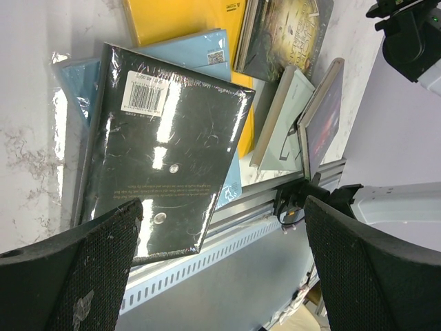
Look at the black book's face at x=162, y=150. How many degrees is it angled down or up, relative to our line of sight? down by 25 degrees
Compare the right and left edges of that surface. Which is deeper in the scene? the right edge
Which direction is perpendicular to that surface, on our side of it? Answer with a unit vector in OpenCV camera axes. x=0.57, y=0.43, z=-0.70
